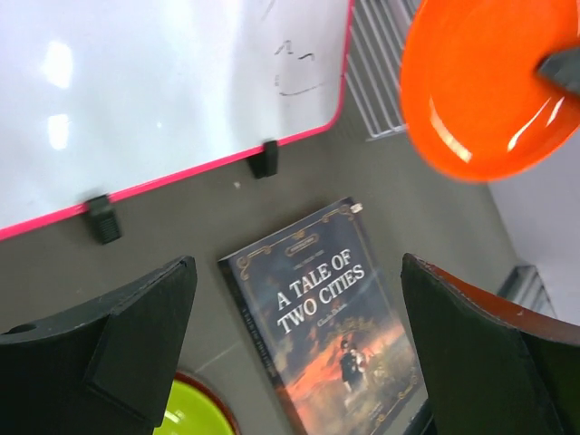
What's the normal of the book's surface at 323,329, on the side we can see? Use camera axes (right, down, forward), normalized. x=0.57, y=-0.20, z=-0.80
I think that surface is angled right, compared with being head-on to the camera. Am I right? yep
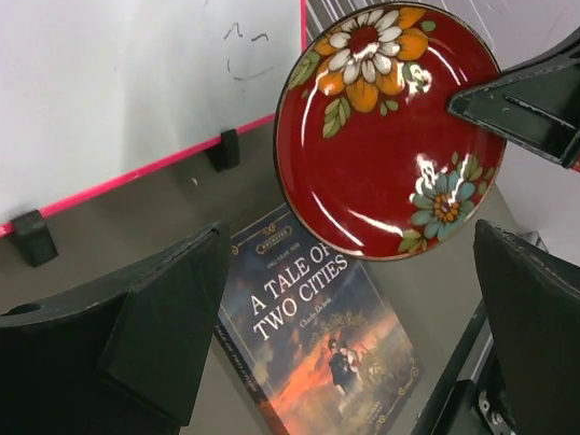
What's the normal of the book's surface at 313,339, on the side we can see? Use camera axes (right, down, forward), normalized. x=0.57, y=-0.24, z=-0.79
